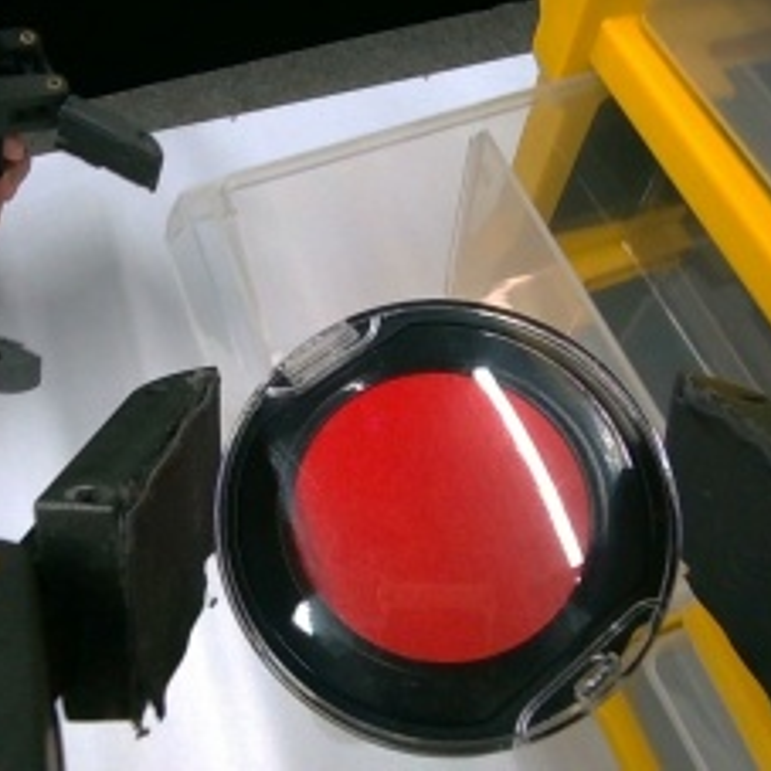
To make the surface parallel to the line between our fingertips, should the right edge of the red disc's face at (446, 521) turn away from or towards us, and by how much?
turn it 2° away from us
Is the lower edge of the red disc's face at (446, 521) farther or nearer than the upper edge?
nearer
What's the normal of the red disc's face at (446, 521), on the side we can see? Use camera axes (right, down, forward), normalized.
x=0.00, y=-0.45, z=-0.89
